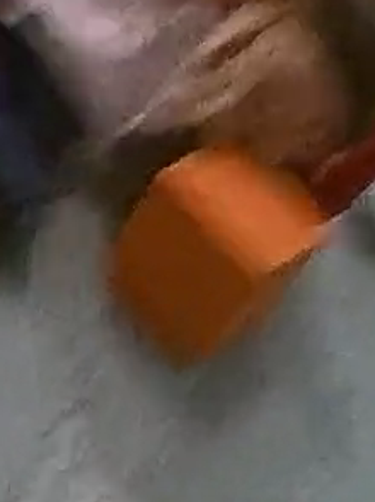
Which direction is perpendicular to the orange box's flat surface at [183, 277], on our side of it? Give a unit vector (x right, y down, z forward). (-0.52, 0.28, -0.81)
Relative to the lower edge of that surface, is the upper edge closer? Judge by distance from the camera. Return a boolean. true
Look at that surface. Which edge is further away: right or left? left
